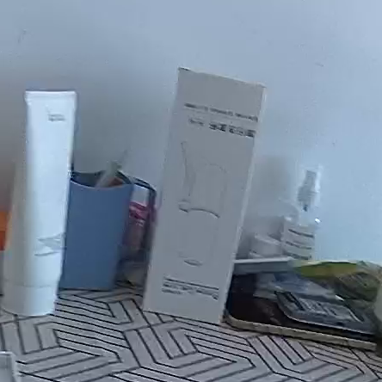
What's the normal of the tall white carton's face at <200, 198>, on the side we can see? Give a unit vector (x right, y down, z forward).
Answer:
(0.03, 0.19, -0.98)
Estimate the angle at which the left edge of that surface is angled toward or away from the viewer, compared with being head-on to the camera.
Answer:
3 degrees toward
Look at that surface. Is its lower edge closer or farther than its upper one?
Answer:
farther
